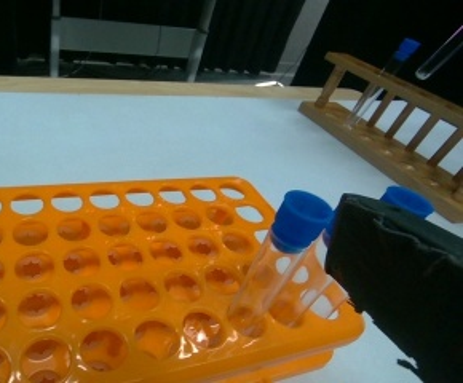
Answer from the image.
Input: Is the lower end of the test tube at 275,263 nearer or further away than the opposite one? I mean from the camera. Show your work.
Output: Ends: lower 236,329; upper 315,195
Axis, upper to lower (right, down, forward): [-0.27, 0.76, 0.60]
Result: Further away
